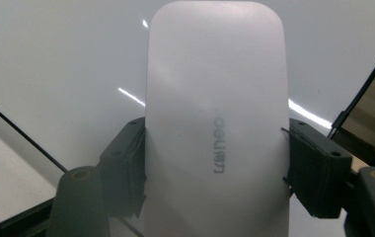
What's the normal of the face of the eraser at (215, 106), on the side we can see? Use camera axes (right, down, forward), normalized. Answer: x=-0.03, y=-0.11, z=-0.99
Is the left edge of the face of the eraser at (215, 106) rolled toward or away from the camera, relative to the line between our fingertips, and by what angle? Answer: 0°.
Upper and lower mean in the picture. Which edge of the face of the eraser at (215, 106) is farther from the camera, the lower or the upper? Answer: The upper edge.
